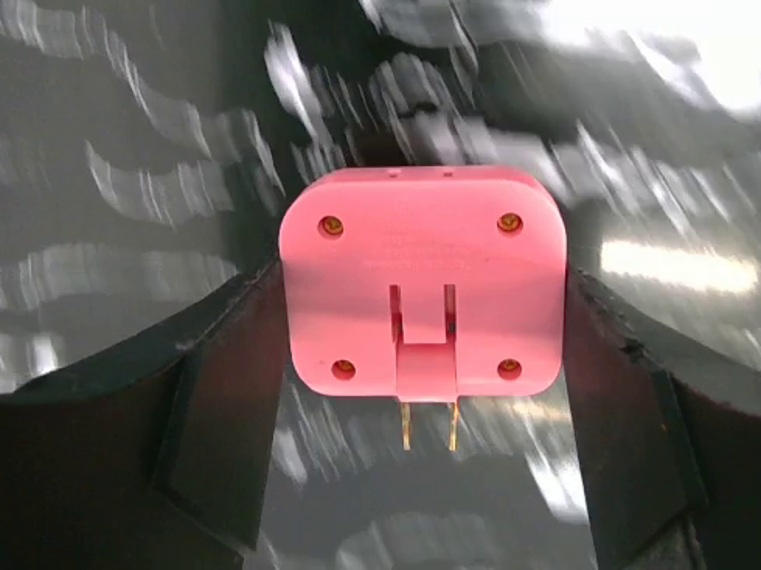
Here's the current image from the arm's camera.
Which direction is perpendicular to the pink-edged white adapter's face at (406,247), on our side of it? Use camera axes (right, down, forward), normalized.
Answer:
[-0.14, 0.40, -0.90]
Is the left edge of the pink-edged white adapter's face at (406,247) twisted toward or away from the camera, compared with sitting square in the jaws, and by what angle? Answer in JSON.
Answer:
{"direction": "away", "degrees": 3}
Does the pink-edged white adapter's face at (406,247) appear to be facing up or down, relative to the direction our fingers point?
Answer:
Up.
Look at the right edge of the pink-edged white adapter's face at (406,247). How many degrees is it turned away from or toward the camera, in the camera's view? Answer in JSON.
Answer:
{"direction": "toward", "degrees": 6}
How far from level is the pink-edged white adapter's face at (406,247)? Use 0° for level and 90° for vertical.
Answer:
2 deg.
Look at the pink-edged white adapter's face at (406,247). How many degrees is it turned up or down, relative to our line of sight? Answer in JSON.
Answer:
{"direction": "down", "degrees": 20}
